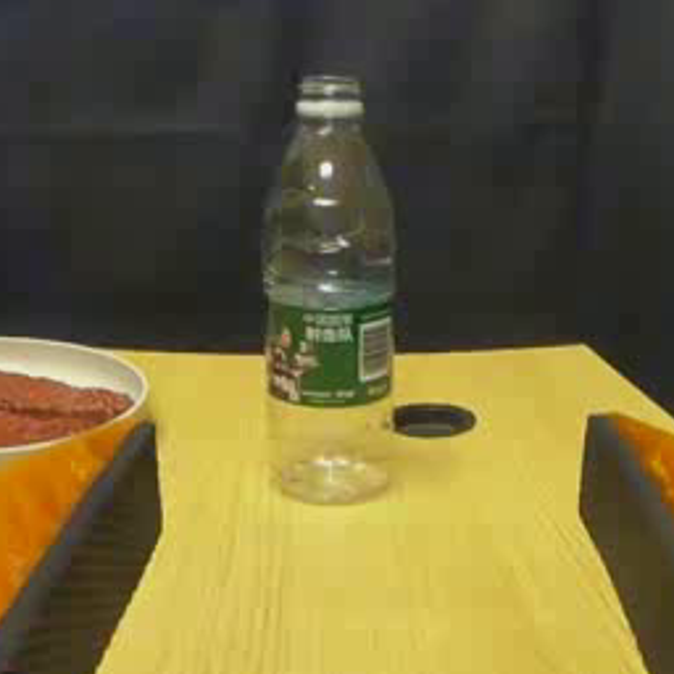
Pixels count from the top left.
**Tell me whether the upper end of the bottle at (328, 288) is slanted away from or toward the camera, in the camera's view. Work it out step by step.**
Ends: upper (327, 75); lower (331, 501)
Axis, lower to upper (right, down, forward): (-0.01, -0.97, -0.25)
Result: toward

